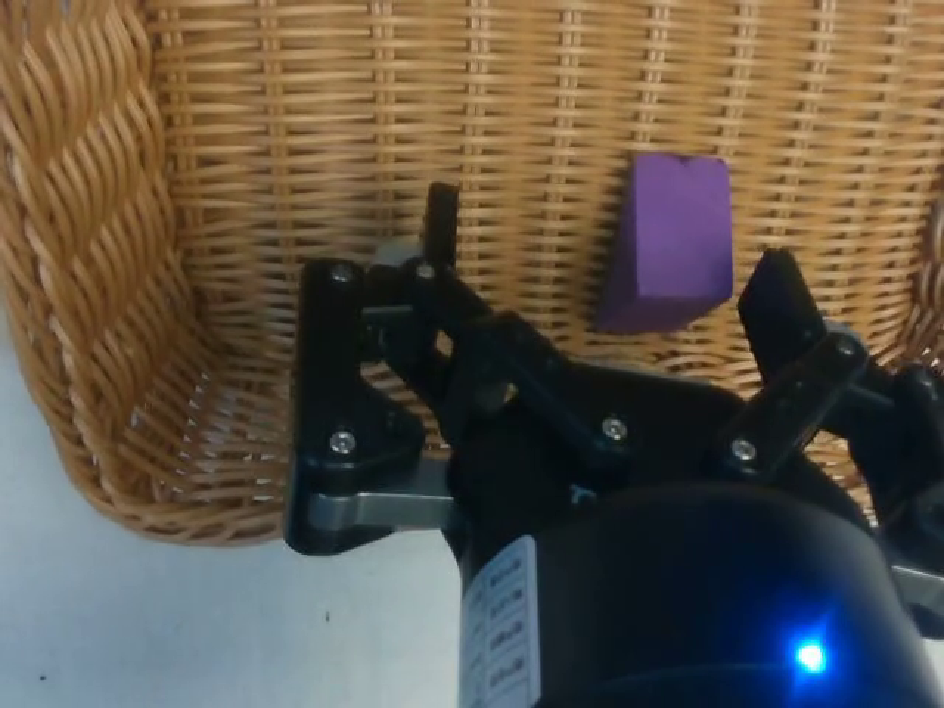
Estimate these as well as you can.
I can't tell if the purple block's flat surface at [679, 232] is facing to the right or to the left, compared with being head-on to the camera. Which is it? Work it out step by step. Normal (right, down, forward): (0.16, -0.25, -0.96)
Result: To the right
